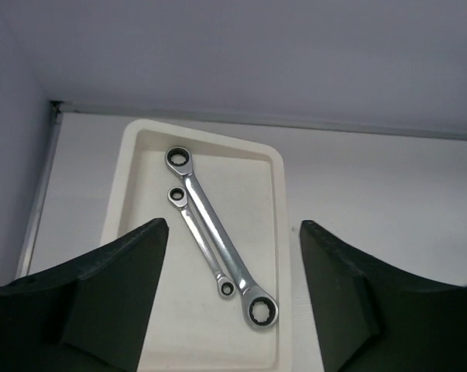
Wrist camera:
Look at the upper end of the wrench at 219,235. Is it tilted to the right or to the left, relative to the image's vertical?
Left
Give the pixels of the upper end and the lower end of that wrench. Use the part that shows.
173,147 and 268,328
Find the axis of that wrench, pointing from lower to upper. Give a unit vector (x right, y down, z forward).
(-0.47, -0.86, 0.19)
